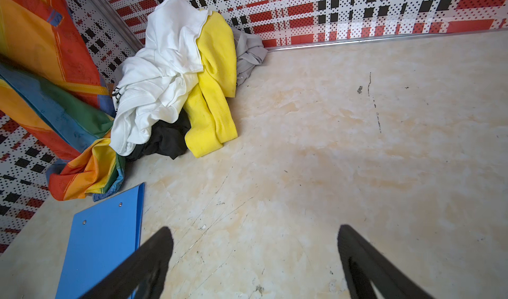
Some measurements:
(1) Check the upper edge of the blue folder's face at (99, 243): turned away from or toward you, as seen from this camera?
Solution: away from me
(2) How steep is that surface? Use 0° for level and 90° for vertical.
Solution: 1 deg
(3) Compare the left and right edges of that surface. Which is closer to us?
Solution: the right edge
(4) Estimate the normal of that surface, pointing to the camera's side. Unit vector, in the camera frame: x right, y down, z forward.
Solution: x=-0.29, y=-0.48, z=-0.83
